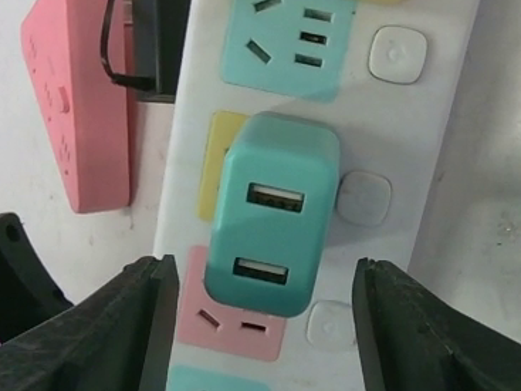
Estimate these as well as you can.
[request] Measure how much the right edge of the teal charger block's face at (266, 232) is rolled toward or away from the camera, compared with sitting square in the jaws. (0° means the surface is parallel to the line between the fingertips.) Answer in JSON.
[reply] {"direction": "toward", "degrees": 6}
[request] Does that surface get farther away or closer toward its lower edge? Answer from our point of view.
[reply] Farther away
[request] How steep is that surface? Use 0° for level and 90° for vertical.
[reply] 44 degrees
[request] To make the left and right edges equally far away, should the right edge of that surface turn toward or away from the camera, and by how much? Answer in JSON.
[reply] {"turn": "away", "degrees": 7}
